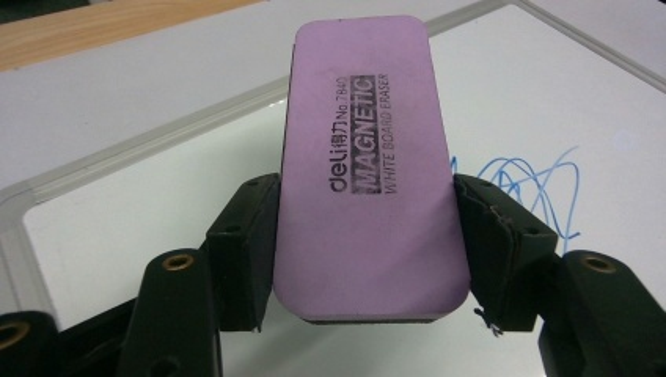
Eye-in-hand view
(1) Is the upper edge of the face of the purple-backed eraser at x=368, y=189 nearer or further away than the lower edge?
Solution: further away
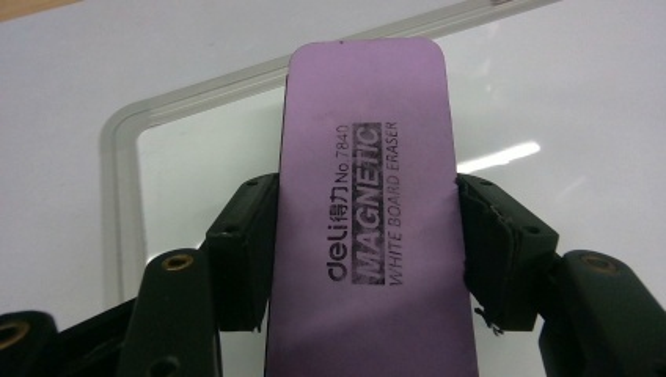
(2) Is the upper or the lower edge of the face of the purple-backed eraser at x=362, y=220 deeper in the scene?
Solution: upper
